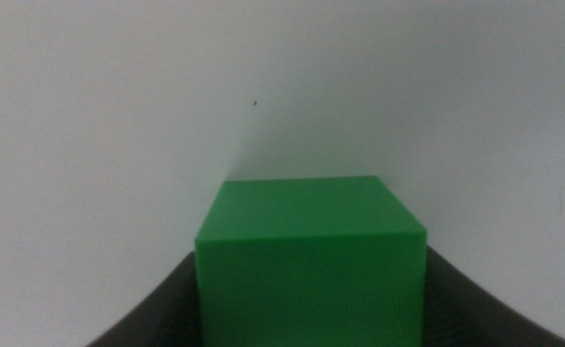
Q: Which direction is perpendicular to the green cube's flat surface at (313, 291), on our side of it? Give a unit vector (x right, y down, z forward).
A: x=0.02, y=0.18, z=-0.98
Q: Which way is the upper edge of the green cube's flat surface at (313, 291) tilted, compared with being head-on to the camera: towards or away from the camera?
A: towards
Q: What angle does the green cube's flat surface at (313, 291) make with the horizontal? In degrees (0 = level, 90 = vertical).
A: 1 degree
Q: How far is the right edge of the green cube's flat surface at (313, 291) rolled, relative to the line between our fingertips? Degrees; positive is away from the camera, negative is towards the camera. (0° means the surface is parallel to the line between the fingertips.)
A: 3
